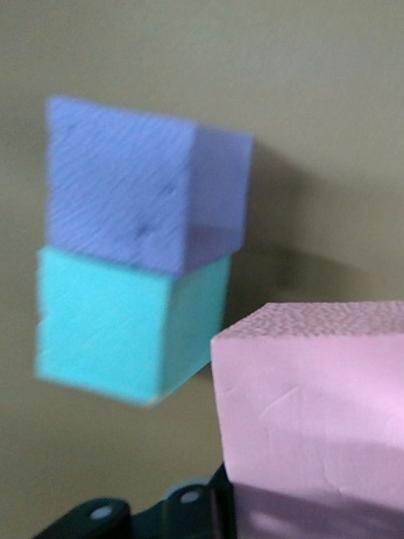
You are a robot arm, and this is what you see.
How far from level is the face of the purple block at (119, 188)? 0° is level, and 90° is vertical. 4°
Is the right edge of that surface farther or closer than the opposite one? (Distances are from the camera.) closer
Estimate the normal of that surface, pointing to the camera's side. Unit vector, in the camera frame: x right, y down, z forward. x=-0.40, y=0.22, z=-0.89
